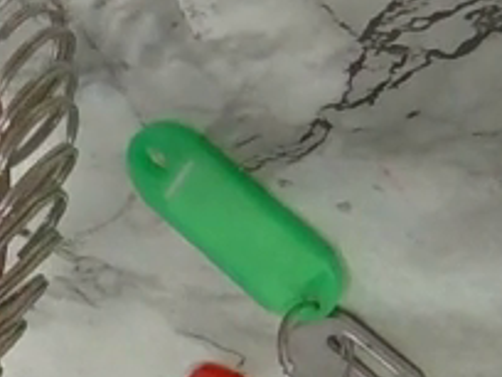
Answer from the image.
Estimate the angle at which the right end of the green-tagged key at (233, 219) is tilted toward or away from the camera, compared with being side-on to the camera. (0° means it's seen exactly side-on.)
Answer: 5° toward the camera
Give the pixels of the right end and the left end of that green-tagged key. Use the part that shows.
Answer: (333, 309) and (137, 133)
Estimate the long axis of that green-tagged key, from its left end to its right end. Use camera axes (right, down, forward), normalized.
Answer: x=0.73, y=0.68, z=-0.10
